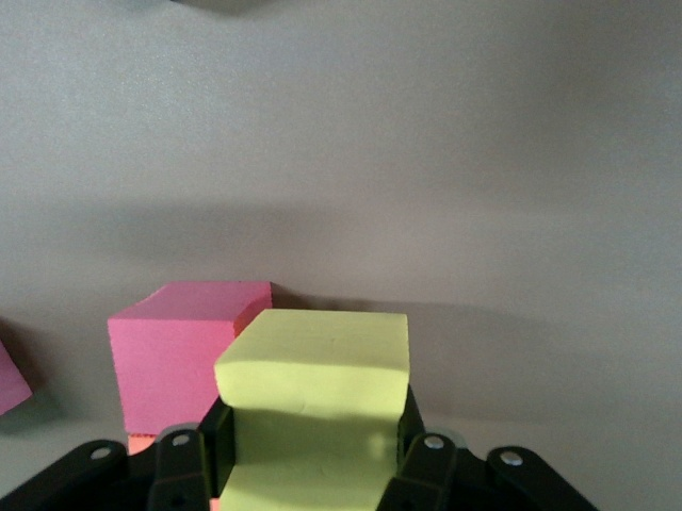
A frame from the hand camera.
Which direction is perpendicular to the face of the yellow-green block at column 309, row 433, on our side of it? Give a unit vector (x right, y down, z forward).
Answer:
[-0.08, 0.17, -0.98]
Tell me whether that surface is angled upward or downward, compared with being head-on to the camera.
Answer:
Down
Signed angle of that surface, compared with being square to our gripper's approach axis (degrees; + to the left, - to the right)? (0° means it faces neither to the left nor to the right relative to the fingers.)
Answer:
4
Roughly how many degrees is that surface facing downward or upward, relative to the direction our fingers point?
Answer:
6 deg down
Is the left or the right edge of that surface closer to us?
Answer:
Right
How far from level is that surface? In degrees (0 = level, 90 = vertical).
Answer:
3 deg
